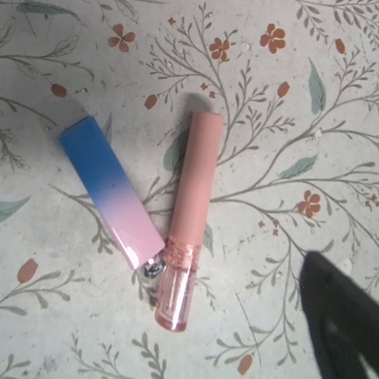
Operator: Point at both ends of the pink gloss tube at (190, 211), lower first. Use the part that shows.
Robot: (168, 330) and (209, 112)
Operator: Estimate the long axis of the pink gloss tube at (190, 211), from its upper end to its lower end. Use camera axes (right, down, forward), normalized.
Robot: (-0.22, 0.96, 0.18)
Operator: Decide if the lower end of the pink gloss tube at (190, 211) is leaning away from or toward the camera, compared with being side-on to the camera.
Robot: Away from the camera.
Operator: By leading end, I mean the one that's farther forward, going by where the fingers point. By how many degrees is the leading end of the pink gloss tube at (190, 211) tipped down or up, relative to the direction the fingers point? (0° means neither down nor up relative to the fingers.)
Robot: Up by 59 deg.
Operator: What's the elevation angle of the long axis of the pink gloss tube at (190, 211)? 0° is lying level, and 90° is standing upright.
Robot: 1 deg.
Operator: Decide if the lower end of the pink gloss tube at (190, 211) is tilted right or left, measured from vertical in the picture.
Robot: Left.
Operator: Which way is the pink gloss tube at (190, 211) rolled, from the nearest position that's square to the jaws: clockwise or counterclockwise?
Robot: Clockwise.
